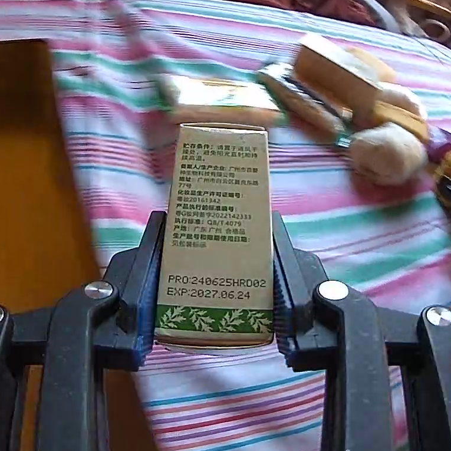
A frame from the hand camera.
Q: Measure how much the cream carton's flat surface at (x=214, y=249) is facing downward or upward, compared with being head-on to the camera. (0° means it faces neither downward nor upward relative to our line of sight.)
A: Upward by 20°
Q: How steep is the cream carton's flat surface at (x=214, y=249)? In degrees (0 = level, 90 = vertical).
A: 15°
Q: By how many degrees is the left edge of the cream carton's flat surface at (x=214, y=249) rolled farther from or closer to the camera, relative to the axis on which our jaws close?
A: Closer to the camera by 1°
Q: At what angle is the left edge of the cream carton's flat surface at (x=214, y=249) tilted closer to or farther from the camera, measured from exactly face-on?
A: Closer to the camera by 2°
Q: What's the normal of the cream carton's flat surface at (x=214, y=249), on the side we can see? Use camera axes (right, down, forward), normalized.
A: [0.06, -0.41, -0.91]
